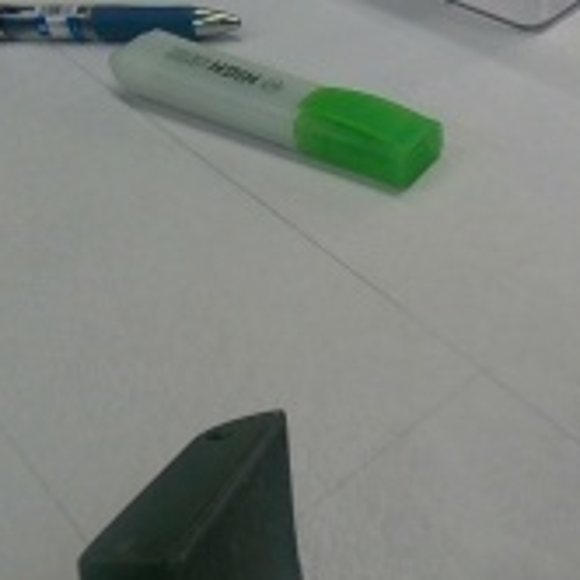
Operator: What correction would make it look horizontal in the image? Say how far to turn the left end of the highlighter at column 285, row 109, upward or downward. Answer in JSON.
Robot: {"turn": "down", "degrees": 19}
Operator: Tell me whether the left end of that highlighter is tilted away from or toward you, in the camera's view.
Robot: away
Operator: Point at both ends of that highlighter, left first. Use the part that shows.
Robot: column 111, row 50 and column 437, row 160
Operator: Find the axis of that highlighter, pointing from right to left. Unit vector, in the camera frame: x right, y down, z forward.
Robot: (-0.76, -0.33, 0.56)
